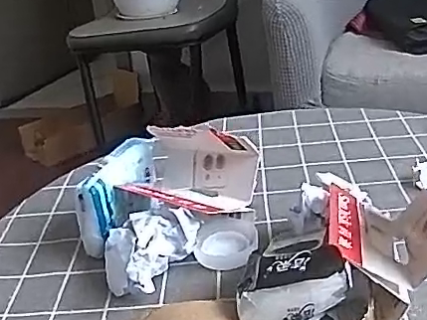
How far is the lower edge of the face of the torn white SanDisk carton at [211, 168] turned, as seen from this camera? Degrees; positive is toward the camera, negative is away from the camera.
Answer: 15
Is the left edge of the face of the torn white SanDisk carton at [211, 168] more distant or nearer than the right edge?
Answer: more distant
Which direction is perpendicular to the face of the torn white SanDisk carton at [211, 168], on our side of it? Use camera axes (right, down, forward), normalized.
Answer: [-0.58, -0.22, -0.79]
